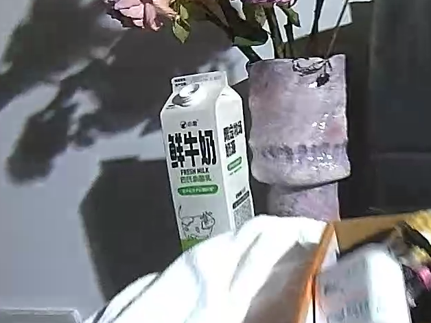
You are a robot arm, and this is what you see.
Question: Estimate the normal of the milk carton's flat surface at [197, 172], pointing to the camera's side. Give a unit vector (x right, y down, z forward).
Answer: x=-0.40, y=0.22, z=-0.89

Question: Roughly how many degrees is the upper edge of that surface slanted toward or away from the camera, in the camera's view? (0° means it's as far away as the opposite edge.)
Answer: 16 degrees toward

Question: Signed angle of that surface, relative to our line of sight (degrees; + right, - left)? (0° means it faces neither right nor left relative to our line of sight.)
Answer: -26

